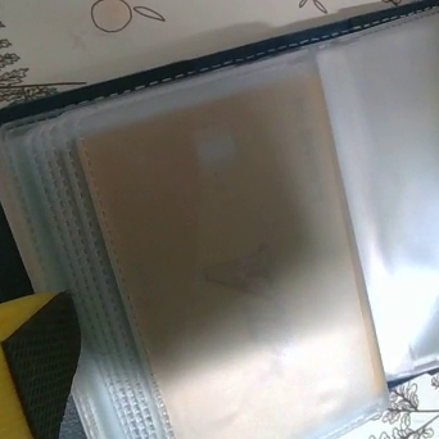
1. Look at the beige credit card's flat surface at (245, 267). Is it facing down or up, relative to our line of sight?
Down
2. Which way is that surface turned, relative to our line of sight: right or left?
Right
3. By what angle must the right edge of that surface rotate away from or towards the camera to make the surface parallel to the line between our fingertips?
Turn it 22° towards the camera
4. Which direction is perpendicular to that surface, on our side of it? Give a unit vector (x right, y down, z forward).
x=0.29, y=0.26, z=-0.92
